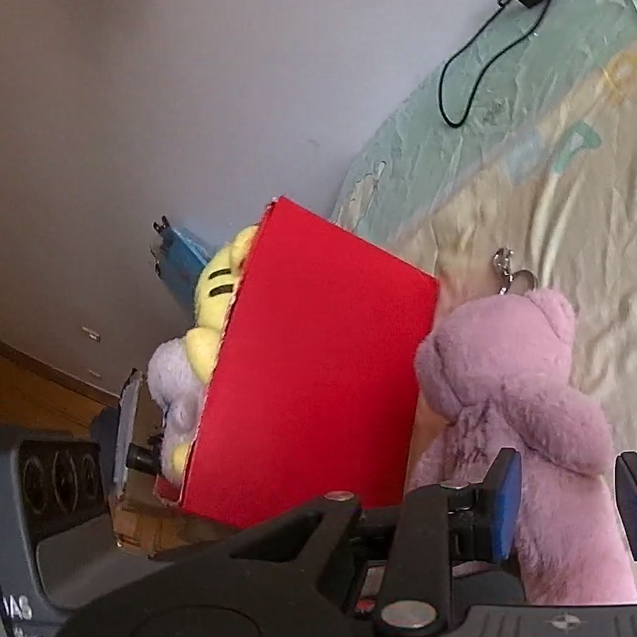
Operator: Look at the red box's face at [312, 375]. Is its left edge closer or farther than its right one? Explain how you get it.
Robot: Normal (right, down, forward): x=0.38, y=-0.26, z=-0.89
Result: closer
